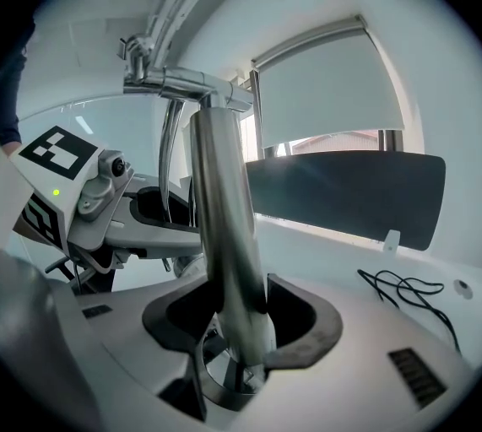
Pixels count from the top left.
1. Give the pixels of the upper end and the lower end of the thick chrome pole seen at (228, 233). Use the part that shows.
(211, 107) and (257, 364)
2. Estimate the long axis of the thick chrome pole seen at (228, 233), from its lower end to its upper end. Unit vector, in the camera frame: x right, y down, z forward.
x=-0.15, y=-0.98, z=-0.10
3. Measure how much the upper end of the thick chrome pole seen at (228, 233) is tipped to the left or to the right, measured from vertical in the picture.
left by 10 degrees
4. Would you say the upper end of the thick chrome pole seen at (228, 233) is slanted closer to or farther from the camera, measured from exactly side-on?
closer
